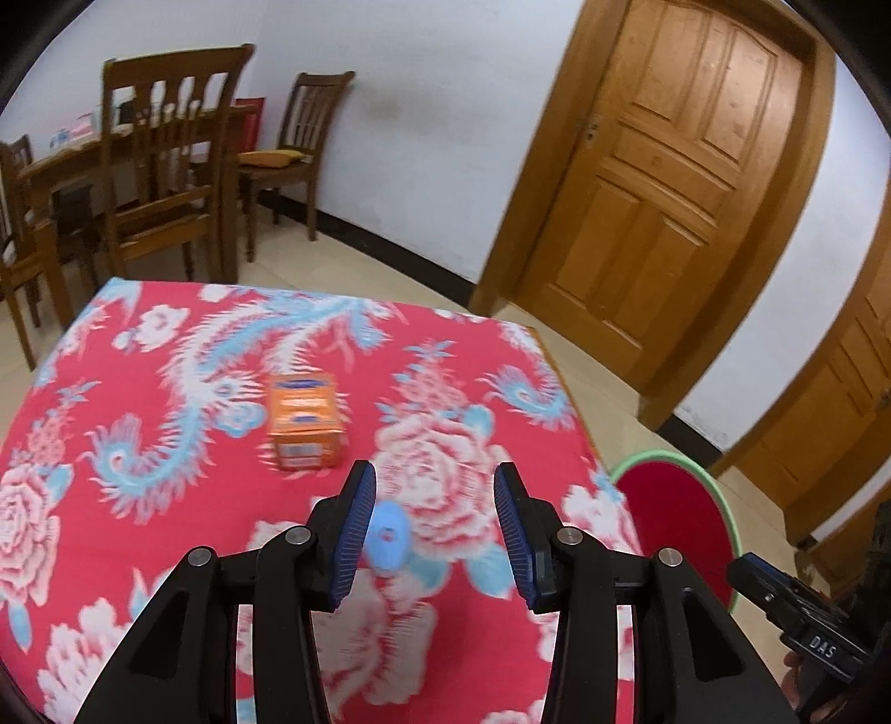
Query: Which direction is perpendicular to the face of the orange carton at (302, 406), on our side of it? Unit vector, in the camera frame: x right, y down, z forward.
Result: x=0.29, y=-0.72, z=-0.63
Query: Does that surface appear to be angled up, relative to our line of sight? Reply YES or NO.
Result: YES
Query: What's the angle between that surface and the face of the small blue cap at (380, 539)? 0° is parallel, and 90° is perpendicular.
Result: 3 degrees
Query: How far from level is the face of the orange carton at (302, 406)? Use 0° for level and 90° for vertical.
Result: 1 degree
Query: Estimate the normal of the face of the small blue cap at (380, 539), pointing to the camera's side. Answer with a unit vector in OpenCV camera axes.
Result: x=0.26, y=-0.71, z=-0.66
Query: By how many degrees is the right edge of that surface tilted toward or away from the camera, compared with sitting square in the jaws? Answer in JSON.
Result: {"direction": "away", "degrees": 14}
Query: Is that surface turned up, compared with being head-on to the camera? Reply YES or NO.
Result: YES
